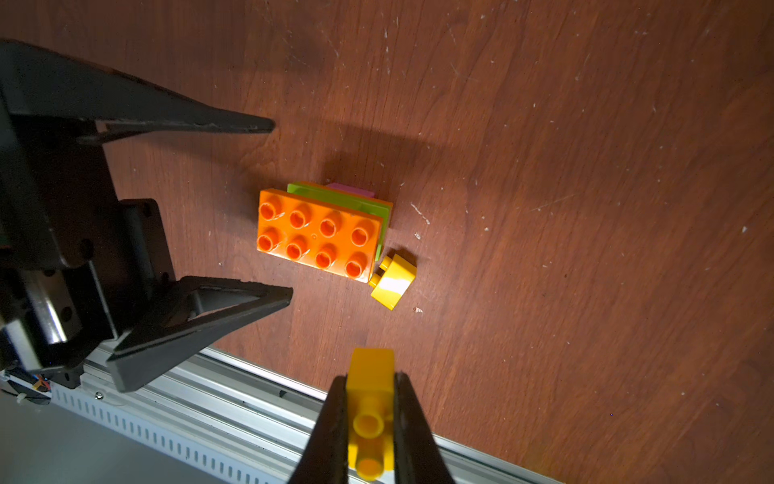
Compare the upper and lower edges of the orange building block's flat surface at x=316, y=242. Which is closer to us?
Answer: Upper
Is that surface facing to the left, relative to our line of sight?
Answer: Yes
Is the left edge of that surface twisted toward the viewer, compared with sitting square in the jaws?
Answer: No
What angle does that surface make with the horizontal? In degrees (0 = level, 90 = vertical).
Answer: 2 degrees
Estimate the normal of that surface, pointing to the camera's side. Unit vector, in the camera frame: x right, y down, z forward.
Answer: (-0.14, 0.26, -0.95)
